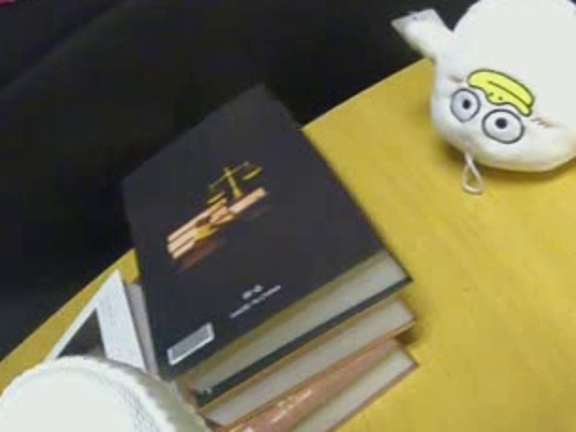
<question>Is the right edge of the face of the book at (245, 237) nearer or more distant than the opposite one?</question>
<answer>nearer</answer>
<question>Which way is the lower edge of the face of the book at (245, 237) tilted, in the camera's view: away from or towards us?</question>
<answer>towards us</answer>
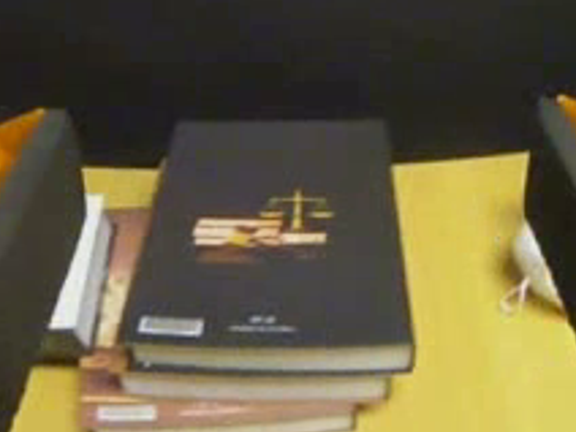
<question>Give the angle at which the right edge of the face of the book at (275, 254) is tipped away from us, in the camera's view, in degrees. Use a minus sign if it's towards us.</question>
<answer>-4</answer>
